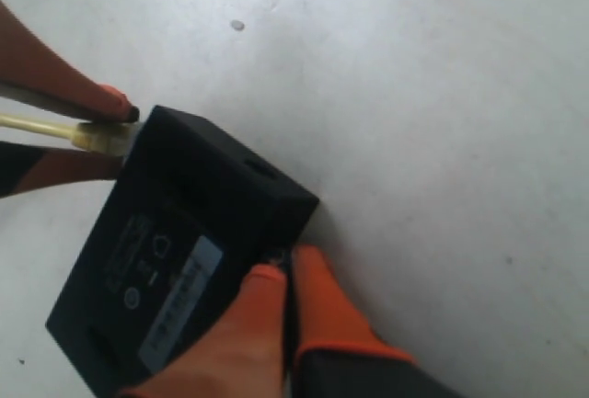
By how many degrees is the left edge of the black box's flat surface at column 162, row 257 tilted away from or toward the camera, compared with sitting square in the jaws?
29° away
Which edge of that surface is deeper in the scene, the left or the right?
Left
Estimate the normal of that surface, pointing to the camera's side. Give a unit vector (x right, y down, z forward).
[-0.46, -0.03, -0.89]
